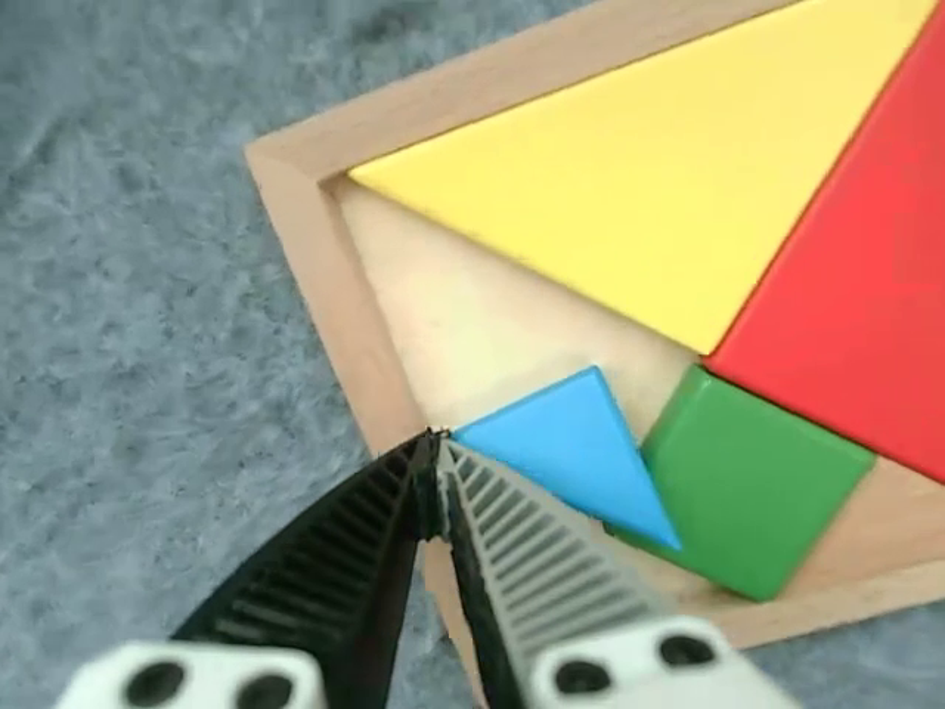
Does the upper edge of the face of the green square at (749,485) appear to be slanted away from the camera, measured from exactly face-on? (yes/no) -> no
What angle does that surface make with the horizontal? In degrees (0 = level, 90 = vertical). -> 4°
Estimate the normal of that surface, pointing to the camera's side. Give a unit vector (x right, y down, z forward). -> [-0.06, 0.29, -0.95]
